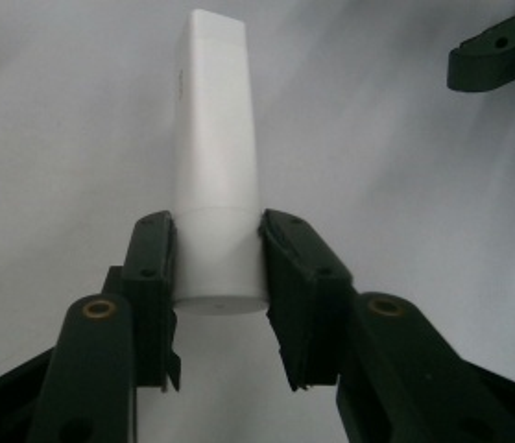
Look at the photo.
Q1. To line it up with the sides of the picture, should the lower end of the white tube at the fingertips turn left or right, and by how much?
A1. turn it 3 degrees left

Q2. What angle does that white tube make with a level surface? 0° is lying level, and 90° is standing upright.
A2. 1 degree

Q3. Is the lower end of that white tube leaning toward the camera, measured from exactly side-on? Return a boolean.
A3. true

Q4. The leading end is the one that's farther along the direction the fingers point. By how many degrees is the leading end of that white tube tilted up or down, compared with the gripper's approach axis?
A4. 50 degrees up

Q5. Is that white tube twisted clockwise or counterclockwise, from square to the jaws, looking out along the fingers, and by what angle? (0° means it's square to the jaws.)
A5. 0 degrees

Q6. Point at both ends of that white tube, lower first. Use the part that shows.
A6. 223,313 and 209,9

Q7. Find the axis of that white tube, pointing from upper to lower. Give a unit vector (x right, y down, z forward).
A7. (0.07, 0.93, -0.37)

